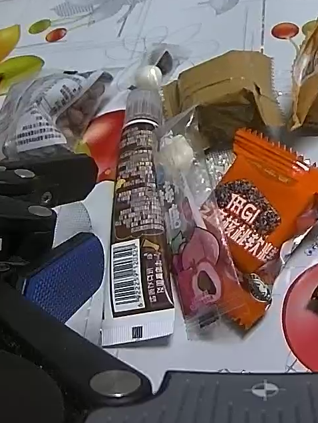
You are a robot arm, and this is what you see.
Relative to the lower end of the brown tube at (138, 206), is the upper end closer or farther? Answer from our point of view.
farther
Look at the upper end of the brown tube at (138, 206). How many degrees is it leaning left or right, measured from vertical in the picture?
1 degree right
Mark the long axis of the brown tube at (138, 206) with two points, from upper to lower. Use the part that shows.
(145, 64) and (138, 347)
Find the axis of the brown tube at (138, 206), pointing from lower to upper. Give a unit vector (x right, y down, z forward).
[0.00, -0.87, 0.49]
